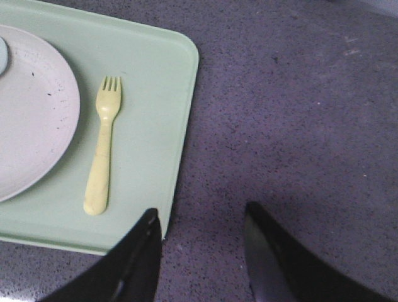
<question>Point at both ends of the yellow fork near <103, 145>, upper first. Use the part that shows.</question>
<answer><111, 76> and <95, 215></answer>
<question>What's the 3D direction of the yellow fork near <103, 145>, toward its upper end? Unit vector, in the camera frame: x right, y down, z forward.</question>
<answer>(0.02, -0.96, 0.30)</answer>
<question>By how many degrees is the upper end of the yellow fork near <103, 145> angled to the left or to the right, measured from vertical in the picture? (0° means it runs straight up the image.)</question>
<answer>right by 7°</answer>
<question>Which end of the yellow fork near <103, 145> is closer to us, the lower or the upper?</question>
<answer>lower</answer>
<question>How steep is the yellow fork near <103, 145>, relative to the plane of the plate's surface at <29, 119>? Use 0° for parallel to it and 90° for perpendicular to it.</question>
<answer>2°</answer>
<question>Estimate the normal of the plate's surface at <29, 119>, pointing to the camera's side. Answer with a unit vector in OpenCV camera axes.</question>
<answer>(0.13, -0.25, -0.96)</answer>
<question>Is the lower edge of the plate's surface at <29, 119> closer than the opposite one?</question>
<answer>yes</answer>
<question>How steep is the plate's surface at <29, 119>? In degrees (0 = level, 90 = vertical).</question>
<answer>2°</answer>
